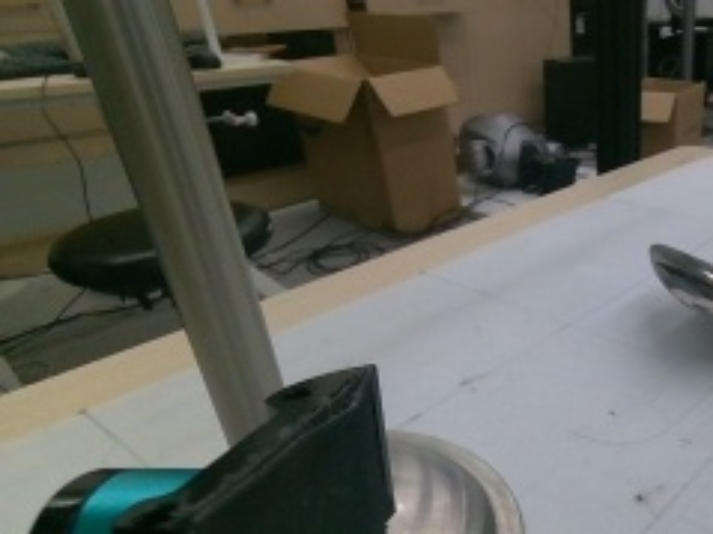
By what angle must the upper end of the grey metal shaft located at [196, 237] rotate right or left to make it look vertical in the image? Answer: turn it right by 19°
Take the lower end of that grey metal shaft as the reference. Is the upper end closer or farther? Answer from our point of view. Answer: closer
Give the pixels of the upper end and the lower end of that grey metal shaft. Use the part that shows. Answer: [114, 0] and [263, 433]
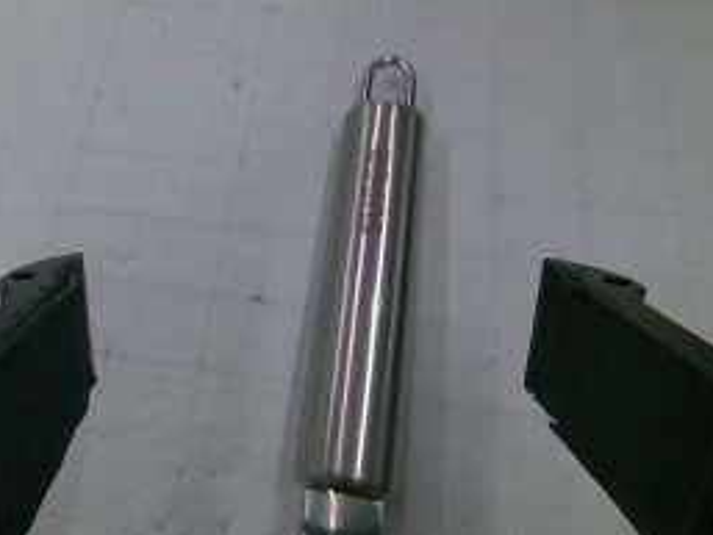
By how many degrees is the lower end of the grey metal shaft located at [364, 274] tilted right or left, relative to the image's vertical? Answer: left by 6°
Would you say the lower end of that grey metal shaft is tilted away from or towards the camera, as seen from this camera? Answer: towards
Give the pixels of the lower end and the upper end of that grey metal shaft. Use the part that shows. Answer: [341, 492] and [386, 56]
